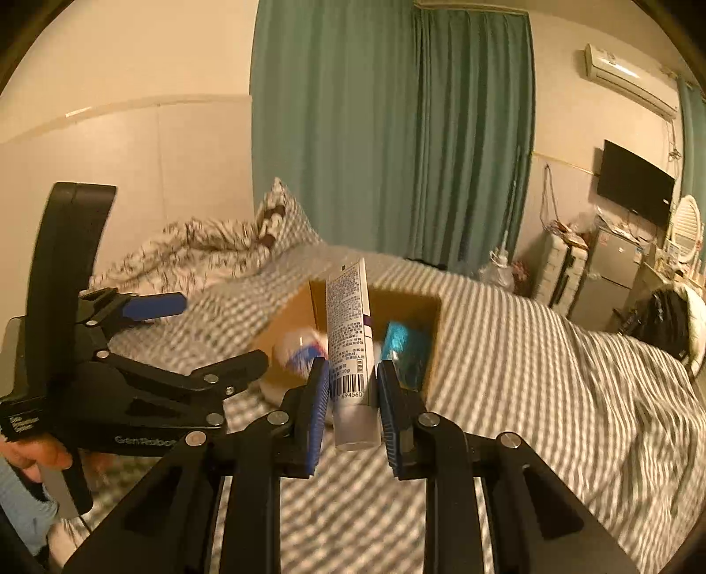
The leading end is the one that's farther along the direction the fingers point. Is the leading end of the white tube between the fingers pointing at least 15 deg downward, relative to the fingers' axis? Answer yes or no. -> no
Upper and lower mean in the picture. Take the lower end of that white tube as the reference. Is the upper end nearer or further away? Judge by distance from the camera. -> further away
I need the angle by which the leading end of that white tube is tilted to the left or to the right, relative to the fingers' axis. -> 4 deg left
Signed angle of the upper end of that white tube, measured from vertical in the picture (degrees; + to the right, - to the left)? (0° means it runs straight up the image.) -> -3
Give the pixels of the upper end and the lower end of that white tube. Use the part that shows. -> (345,259) and (357,450)
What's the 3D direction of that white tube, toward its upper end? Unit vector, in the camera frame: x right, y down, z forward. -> [-0.06, -0.75, 0.66]
